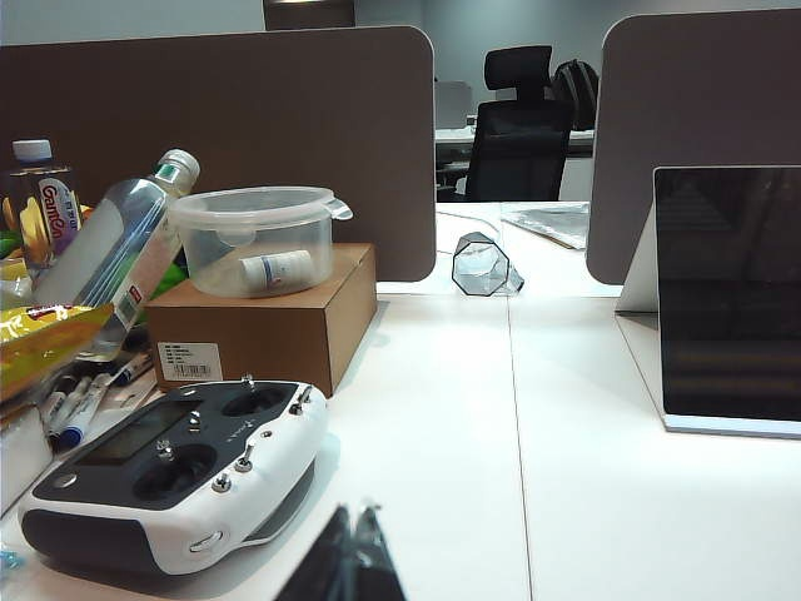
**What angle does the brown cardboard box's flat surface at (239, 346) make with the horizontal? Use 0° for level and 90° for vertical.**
90 degrees

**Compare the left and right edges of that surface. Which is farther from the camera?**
left

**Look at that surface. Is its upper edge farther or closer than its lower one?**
closer

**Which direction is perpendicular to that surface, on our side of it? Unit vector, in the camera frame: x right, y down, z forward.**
[-0.18, 0.34, -0.92]

